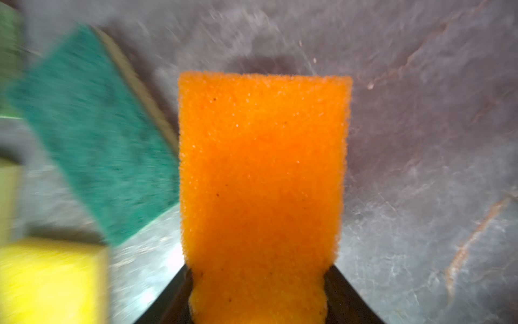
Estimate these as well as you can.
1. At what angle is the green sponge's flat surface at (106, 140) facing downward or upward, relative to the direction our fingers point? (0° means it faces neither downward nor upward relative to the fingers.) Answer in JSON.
{"direction": "up", "degrees": 21}
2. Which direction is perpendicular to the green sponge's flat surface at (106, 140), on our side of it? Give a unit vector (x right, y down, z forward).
(-0.03, 0.11, -0.99)
